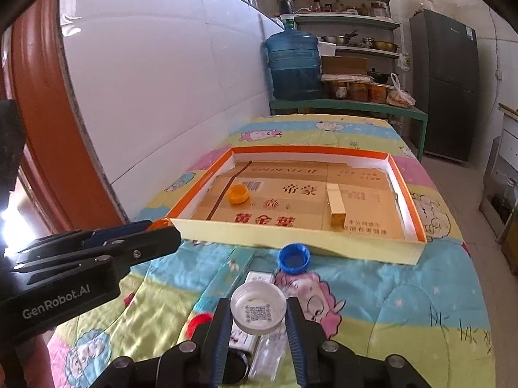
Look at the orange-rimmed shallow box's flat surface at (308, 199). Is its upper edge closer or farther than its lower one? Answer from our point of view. Farther
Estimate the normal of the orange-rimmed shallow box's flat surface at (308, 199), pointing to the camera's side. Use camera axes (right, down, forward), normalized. (-0.14, -0.83, -0.54)
